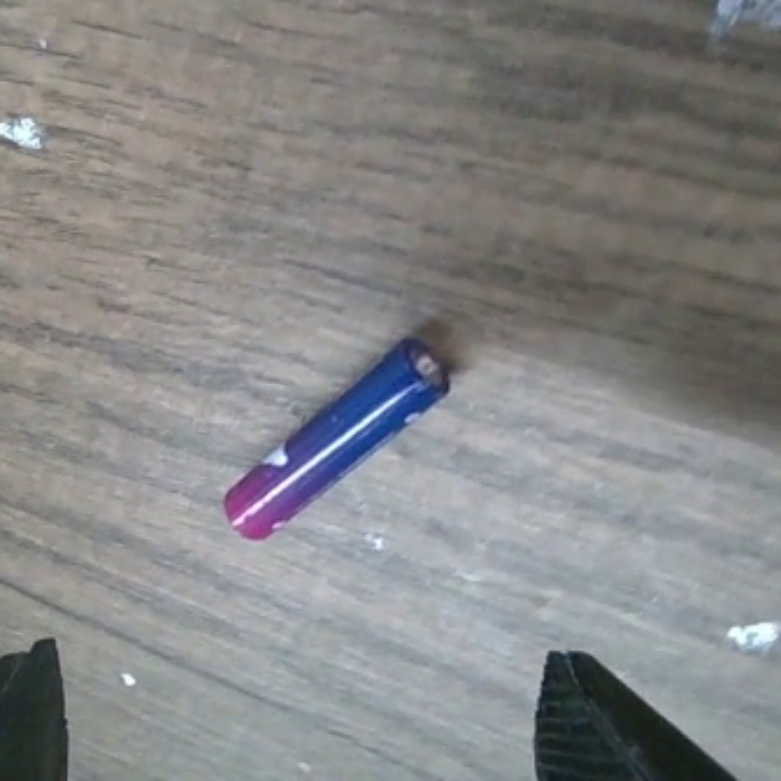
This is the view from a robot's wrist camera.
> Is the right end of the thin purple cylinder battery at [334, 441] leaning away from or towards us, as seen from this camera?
Towards.
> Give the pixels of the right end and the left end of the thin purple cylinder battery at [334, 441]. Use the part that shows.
[435, 356] and [233, 526]
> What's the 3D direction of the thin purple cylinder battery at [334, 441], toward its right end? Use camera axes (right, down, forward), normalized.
(0.70, -0.59, -0.41)
